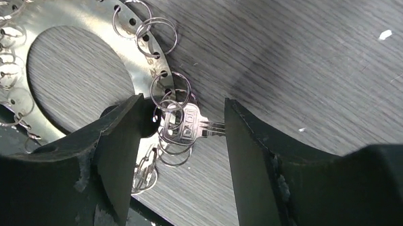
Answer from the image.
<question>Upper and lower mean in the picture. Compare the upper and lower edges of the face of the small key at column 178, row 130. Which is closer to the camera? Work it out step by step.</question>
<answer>Normal (right, down, forward): (-0.11, 0.63, -0.76)
Result: Upper.</answer>
